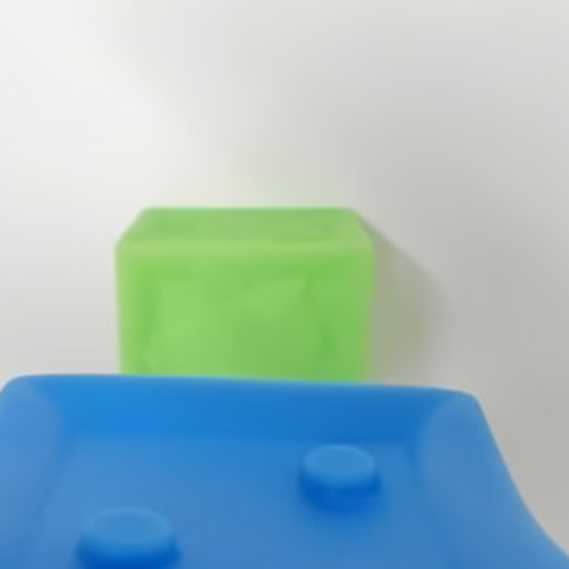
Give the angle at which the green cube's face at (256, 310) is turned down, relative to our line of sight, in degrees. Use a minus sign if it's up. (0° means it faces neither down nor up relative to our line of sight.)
13
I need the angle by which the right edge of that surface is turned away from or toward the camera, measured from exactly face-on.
Away from the camera by 2 deg
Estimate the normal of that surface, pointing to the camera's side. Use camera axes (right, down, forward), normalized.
(0.06, 0.20, -0.98)
